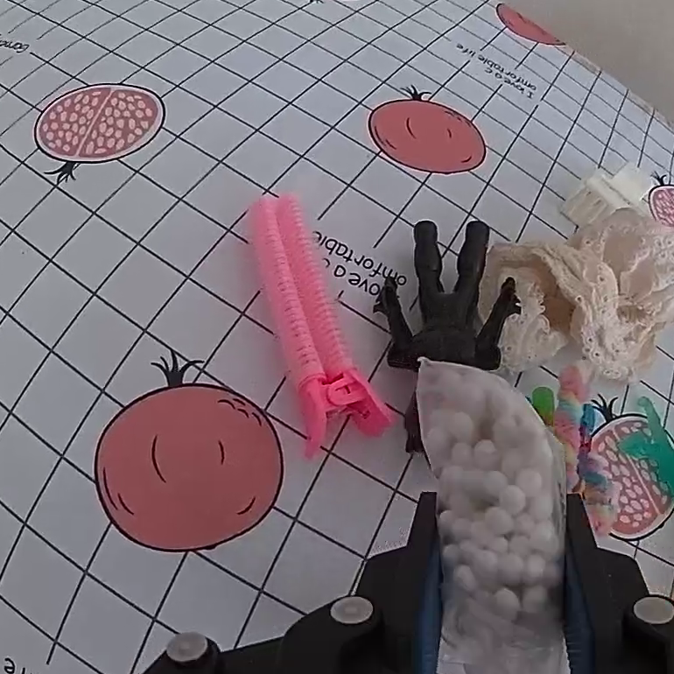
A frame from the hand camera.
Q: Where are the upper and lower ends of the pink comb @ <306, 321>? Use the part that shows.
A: <269, 194> and <350, 446>
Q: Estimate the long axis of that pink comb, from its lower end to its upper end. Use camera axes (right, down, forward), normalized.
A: x=-0.31, y=-0.88, z=0.37
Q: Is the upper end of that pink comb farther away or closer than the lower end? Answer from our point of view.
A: Farther away
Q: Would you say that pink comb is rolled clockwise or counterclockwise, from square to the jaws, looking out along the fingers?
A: Counterclockwise
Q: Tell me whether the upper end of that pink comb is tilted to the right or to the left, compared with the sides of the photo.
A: To the left
